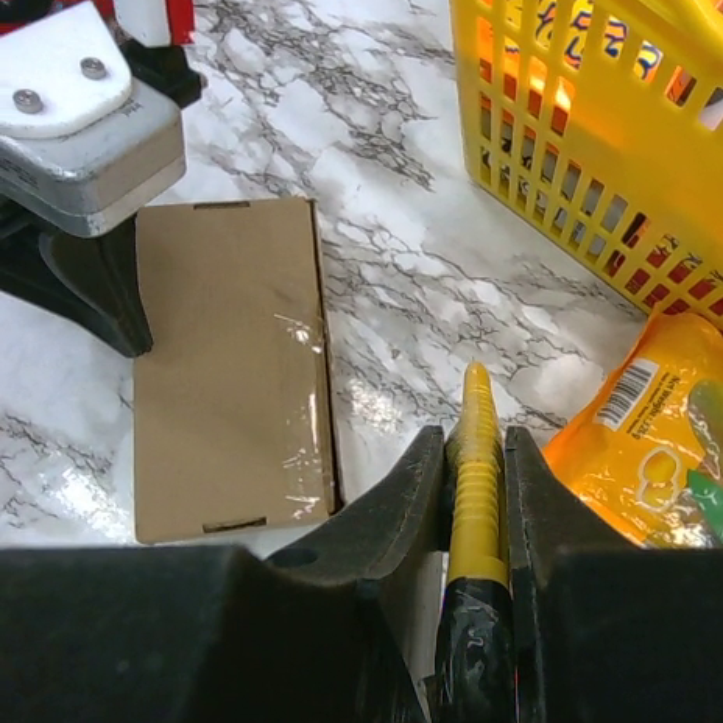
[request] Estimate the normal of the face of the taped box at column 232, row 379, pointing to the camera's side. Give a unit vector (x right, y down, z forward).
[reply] x=-0.08, y=-0.25, z=-0.96
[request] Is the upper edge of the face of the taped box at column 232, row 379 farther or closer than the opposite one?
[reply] Farther
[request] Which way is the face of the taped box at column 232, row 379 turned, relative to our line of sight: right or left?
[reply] Left
